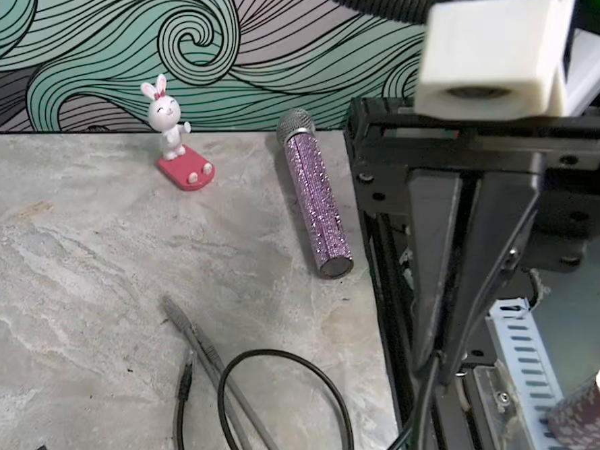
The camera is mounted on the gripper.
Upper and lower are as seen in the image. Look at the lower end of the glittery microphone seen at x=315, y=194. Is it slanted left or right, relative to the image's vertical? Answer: right
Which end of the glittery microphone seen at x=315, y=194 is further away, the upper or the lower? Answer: the upper end
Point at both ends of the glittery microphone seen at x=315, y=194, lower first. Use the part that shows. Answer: x=337, y=276 and x=291, y=110
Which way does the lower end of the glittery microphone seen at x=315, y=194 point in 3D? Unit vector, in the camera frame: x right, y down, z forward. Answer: [0.20, 0.75, -0.63]
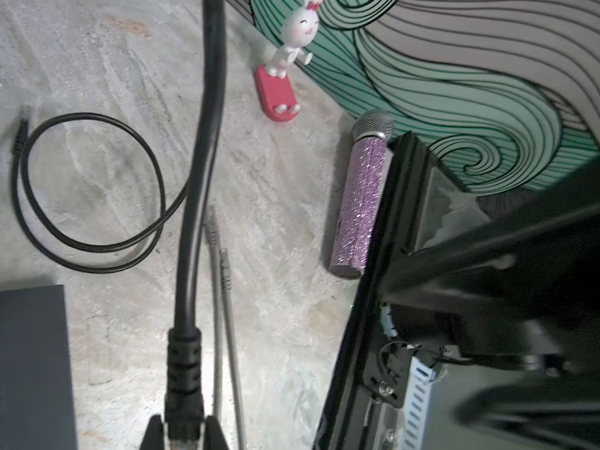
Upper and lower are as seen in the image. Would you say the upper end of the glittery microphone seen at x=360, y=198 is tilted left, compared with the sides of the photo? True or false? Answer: false
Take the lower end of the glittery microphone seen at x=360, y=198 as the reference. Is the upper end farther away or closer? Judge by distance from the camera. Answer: farther away
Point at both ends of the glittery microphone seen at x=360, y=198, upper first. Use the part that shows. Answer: x=377, y=109 and x=345, y=277
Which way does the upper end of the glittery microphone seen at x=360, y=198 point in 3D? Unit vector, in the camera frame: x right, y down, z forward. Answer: [0.20, -0.84, 0.50]
